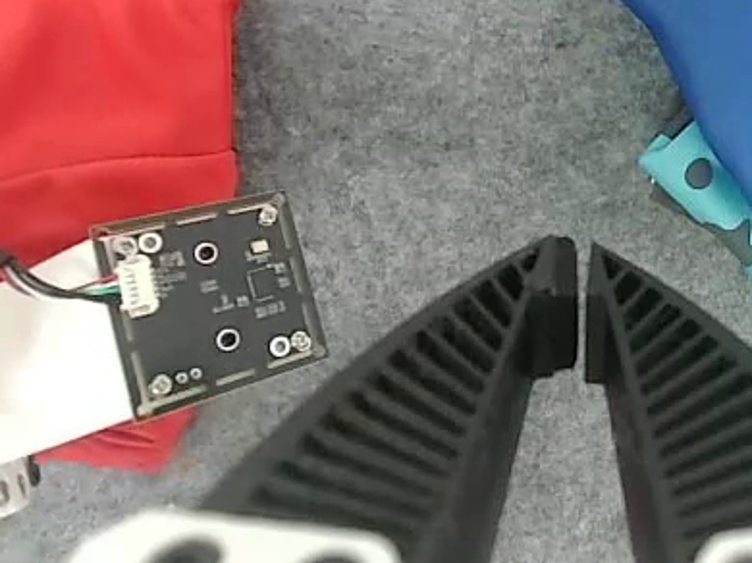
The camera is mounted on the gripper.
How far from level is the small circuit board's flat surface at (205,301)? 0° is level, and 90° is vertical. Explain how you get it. Normal (right, down, forward): x=0.35, y=-0.16, z=-0.92
Up: x=-0.04, y=0.04, z=-1.00
Result: 25 degrees
